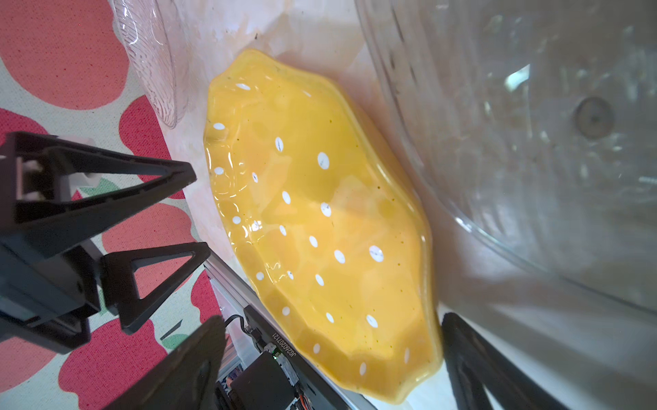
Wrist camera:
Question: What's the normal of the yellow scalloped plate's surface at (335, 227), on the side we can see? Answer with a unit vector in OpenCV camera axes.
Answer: x=-0.68, y=0.39, z=-0.63

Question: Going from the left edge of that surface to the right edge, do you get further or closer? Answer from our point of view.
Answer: closer

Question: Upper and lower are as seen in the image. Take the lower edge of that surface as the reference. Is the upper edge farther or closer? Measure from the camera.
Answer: closer

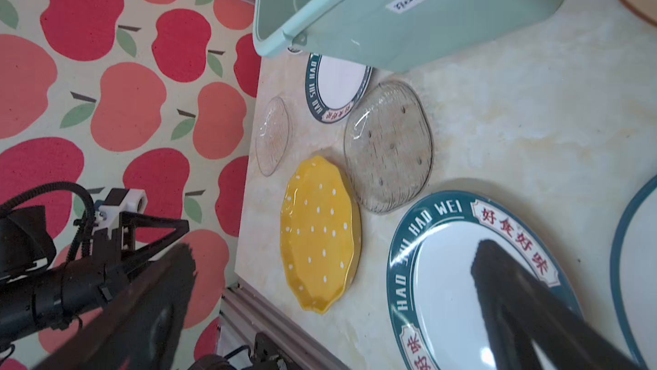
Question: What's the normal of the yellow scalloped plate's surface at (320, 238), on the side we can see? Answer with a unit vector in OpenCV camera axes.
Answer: x=-0.81, y=-0.04, z=-0.58

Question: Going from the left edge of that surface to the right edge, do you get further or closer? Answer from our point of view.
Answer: closer

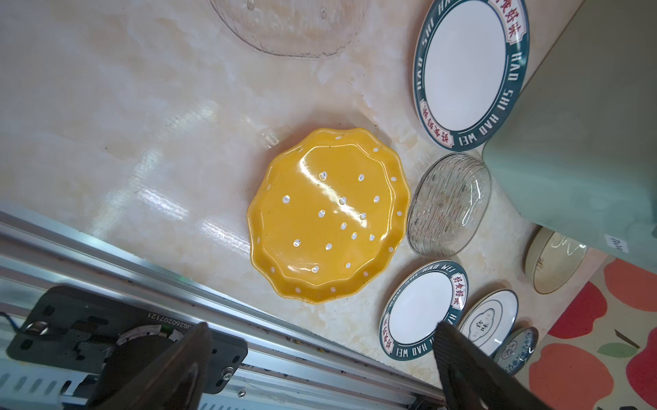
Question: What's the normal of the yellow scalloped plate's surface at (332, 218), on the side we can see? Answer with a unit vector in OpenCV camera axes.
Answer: x=0.37, y=0.32, z=-0.87

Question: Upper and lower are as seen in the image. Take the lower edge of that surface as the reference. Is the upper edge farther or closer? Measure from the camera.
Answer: closer

